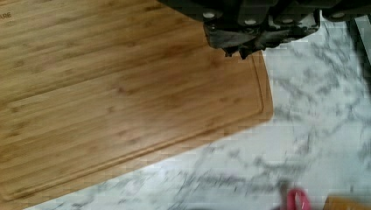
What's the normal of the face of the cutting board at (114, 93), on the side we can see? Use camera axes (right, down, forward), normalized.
(0.13, -0.10, -0.99)
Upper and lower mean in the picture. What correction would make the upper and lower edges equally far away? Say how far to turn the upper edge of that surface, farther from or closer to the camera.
Turn it 8 deg closer to the camera.
